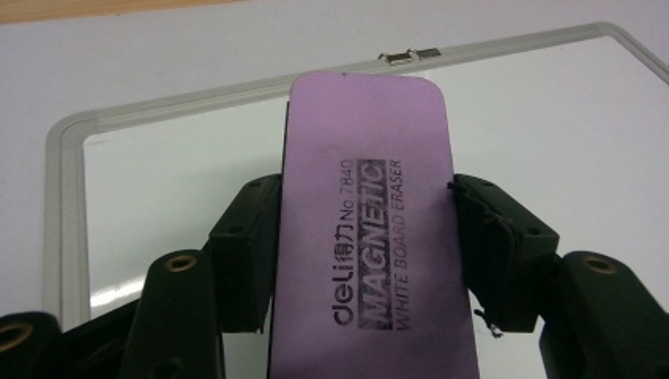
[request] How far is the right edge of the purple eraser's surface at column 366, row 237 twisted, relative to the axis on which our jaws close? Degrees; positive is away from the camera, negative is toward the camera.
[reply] 4
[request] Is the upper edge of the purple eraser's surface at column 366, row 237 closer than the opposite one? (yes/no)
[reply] No.
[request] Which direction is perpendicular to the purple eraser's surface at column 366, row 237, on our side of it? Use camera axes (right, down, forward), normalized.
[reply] x=0.07, y=-0.37, z=-0.92
